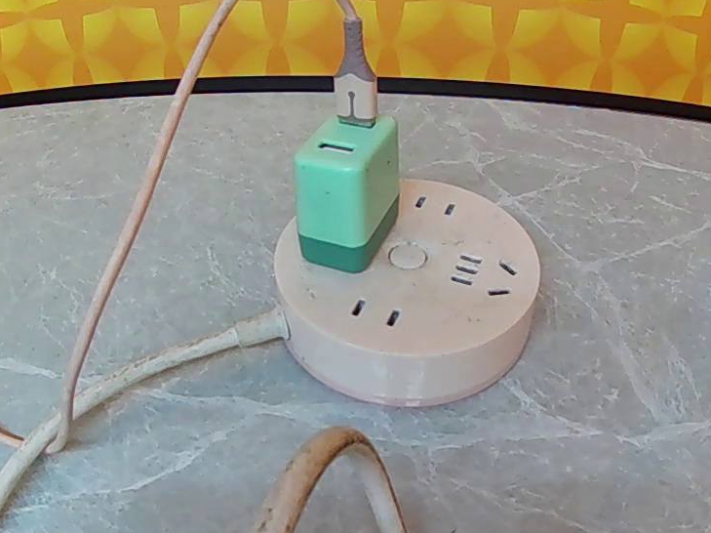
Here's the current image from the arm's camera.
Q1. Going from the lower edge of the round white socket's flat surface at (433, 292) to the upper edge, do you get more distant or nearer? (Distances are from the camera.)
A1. More distant.

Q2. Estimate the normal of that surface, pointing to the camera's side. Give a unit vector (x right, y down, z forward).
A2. x=0.00, y=-0.74, z=-0.68

